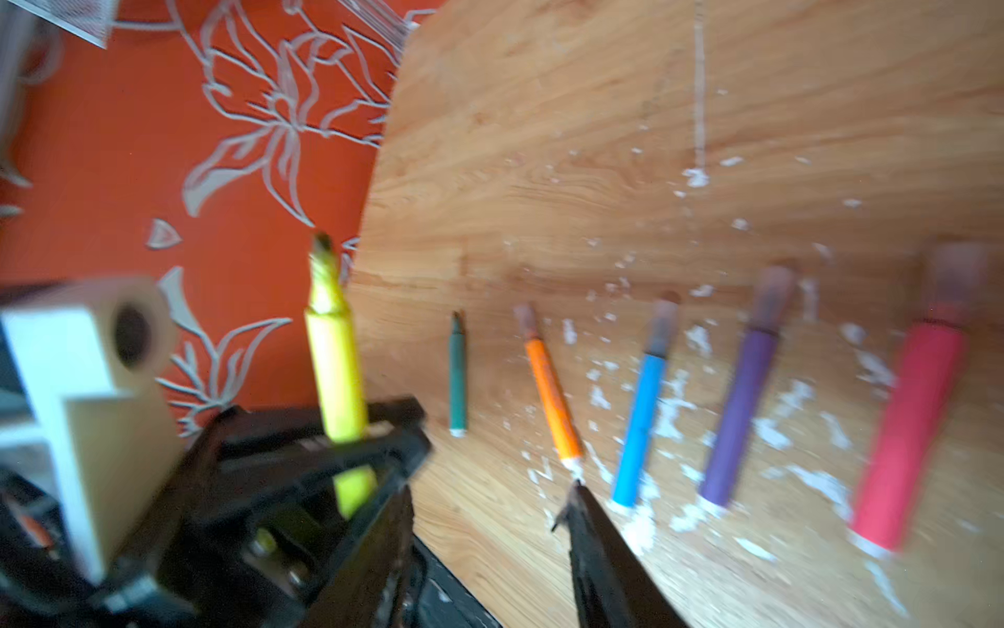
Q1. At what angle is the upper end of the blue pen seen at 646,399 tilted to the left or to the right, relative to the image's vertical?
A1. Right by 12 degrees

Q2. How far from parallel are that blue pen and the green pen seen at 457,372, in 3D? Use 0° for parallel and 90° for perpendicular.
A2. 23 degrees

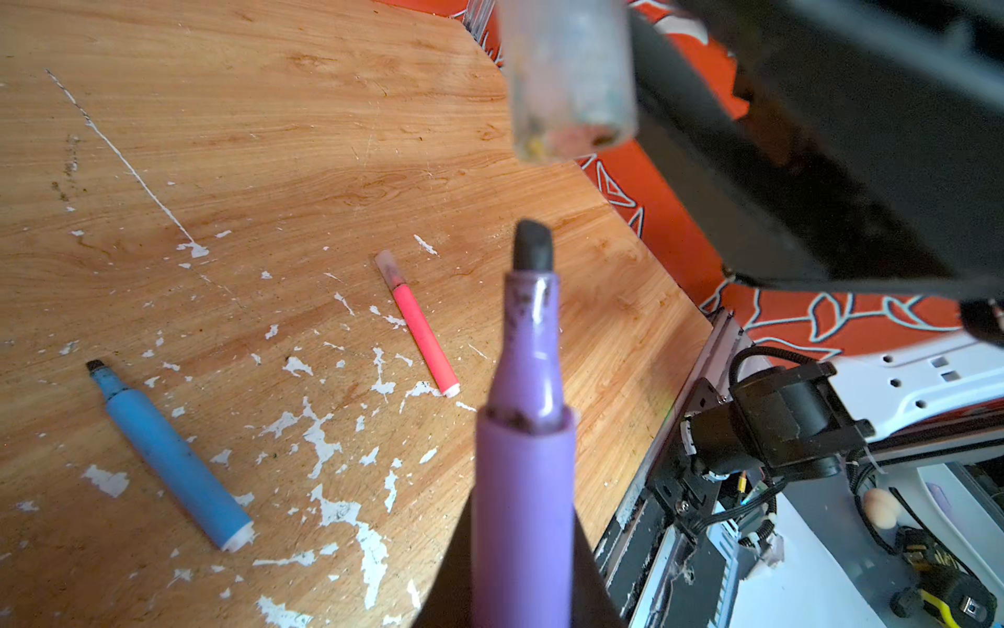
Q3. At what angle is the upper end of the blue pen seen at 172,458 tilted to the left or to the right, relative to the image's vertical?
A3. Left by 39 degrees

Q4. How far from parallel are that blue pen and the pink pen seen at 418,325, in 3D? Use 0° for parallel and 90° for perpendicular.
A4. 16 degrees

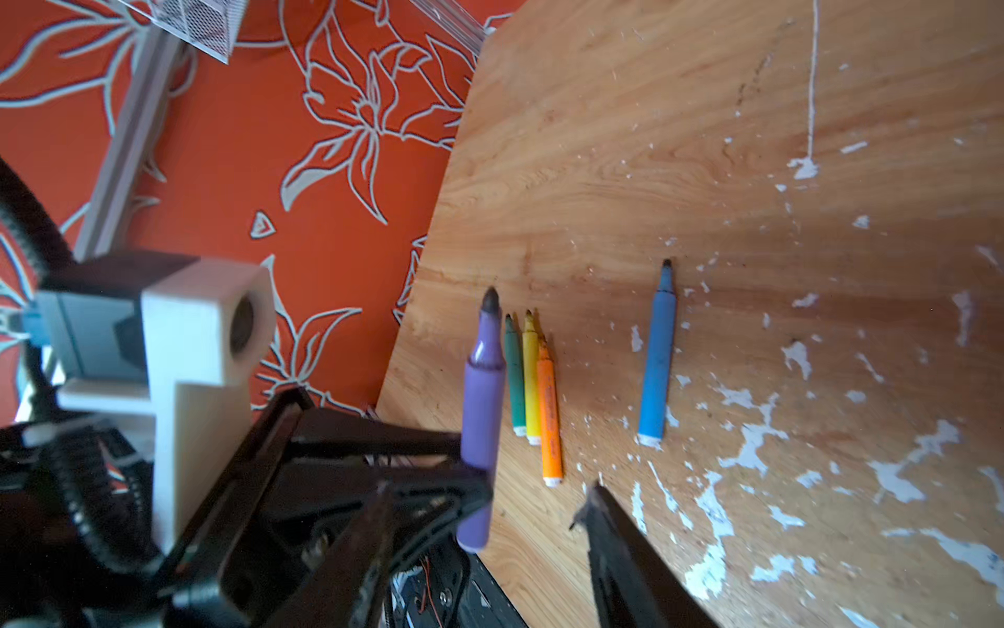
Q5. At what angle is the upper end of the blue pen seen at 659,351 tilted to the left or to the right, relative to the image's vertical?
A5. Right by 6 degrees

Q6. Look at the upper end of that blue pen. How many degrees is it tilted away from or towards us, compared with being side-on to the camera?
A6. Away by 10 degrees

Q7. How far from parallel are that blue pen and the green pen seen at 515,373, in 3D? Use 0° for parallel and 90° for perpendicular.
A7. 27 degrees

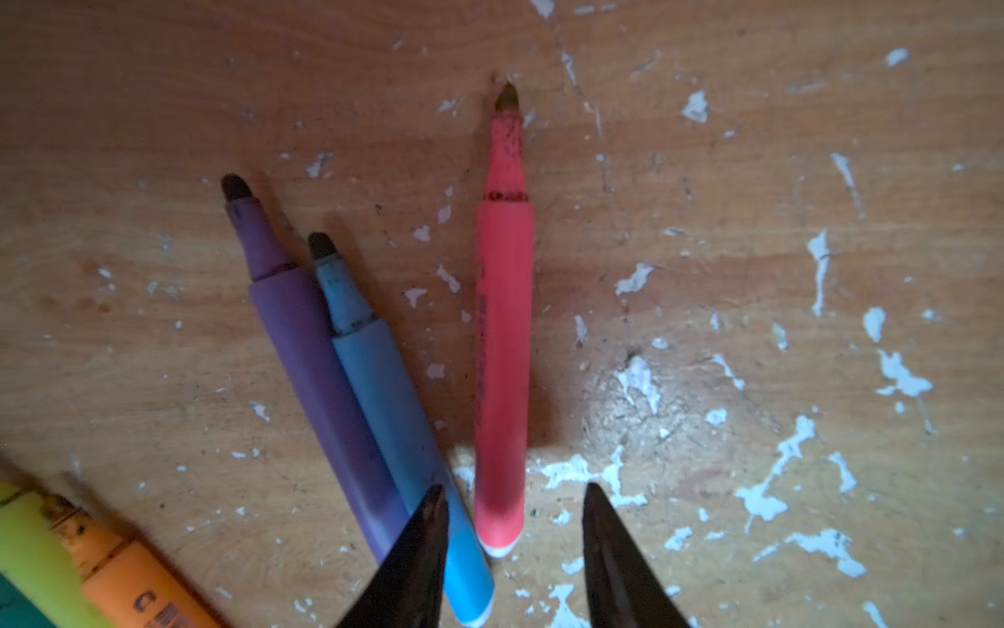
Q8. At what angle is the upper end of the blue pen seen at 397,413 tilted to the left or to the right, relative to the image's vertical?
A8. Left by 26 degrees

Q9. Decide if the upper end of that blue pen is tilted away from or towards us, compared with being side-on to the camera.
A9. Towards

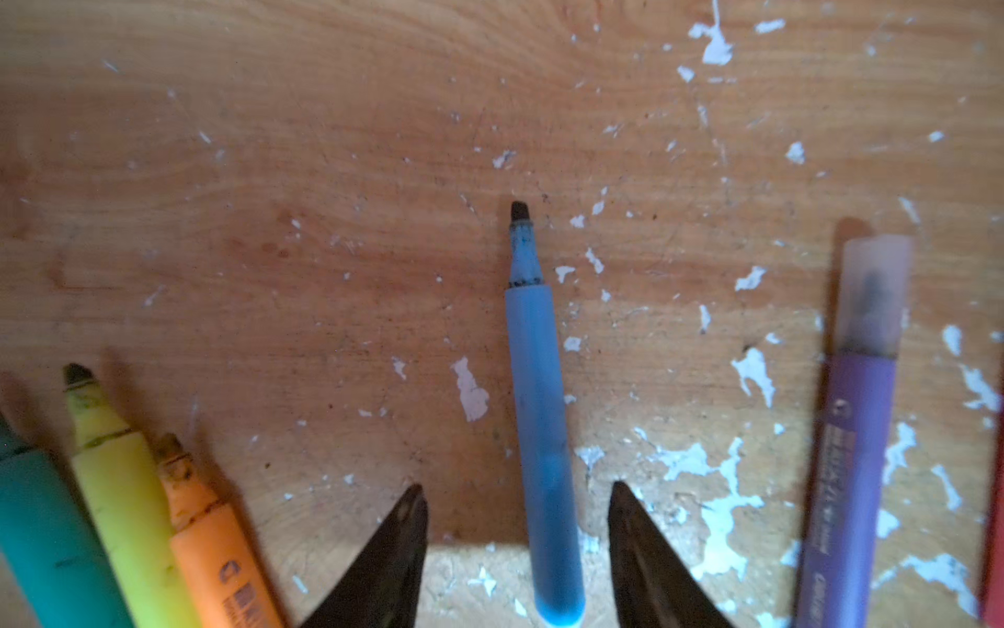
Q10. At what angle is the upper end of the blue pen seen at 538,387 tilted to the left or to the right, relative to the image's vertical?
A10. Left by 5 degrees

